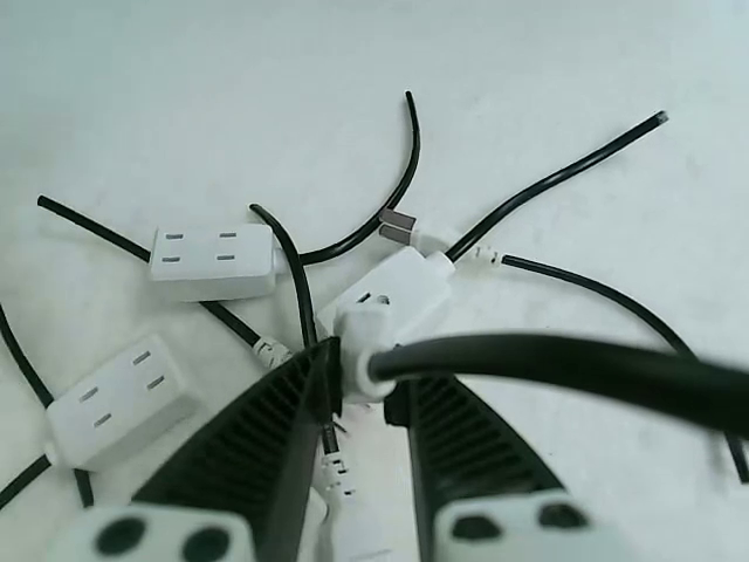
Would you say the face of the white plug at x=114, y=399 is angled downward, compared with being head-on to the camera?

no

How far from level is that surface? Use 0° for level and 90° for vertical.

6°

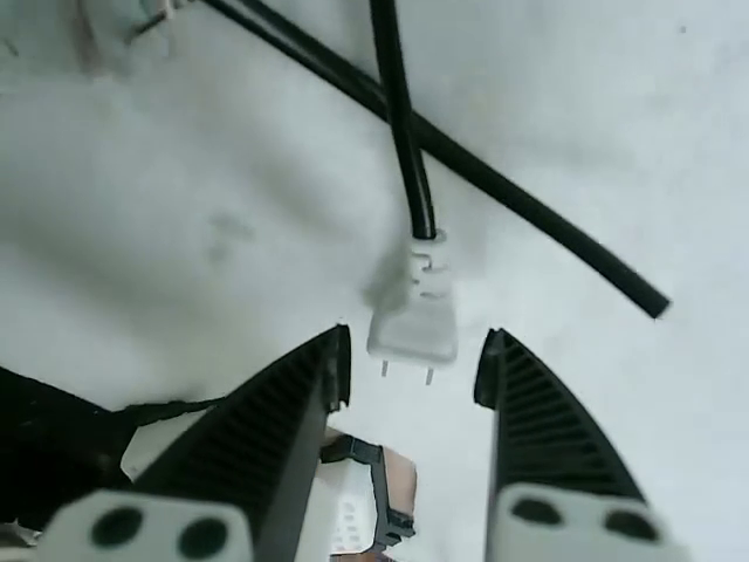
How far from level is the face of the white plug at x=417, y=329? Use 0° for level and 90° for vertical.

53°

